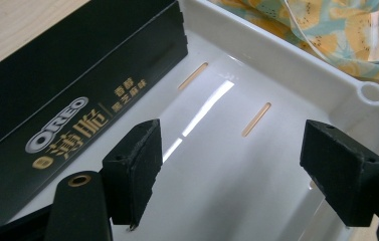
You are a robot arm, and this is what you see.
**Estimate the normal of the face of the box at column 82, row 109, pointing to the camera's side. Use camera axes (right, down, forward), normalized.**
x=0.72, y=0.58, z=-0.39

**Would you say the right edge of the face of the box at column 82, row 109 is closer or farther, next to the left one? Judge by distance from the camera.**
Farther.

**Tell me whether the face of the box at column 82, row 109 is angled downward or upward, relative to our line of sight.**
Down.

